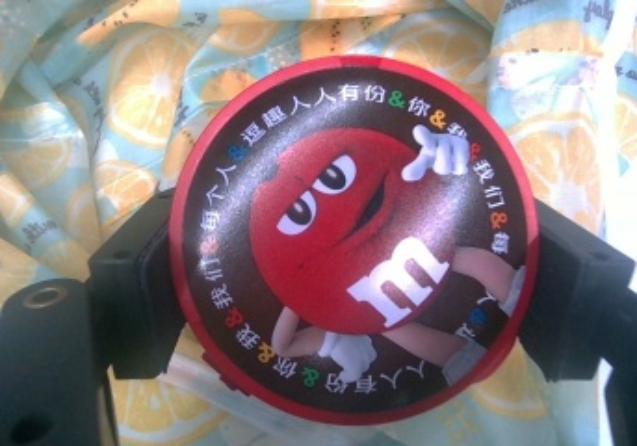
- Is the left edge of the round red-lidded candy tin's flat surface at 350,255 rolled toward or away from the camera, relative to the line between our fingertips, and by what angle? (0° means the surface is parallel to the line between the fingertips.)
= 0°
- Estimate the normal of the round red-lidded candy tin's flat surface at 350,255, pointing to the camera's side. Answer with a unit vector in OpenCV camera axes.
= [0.02, 0.06, -1.00]
